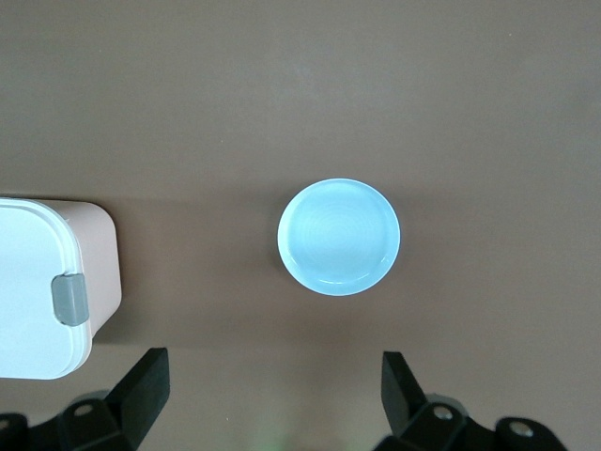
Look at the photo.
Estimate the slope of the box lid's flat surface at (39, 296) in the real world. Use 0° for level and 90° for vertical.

1°

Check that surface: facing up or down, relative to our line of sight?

down

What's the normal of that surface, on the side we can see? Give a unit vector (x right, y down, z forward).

(-0.04, 0.23, -0.97)

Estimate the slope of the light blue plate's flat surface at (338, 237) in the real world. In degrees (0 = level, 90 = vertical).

0°

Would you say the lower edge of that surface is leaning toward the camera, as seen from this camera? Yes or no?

no

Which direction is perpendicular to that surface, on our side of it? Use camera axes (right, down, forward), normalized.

(-0.05, 0.24, -0.97)

